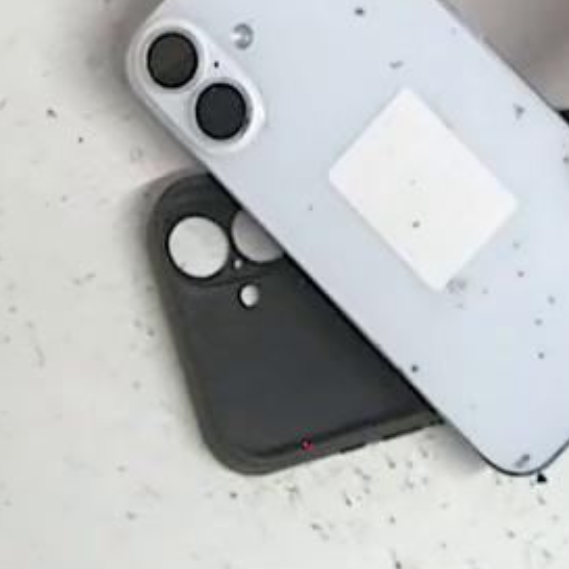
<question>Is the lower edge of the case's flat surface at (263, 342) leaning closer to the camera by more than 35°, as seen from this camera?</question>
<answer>no</answer>
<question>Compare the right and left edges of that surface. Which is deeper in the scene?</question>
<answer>the right edge</answer>
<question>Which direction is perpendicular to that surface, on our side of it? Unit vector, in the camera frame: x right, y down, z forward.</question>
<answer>[0.26, -0.41, -0.87]</answer>
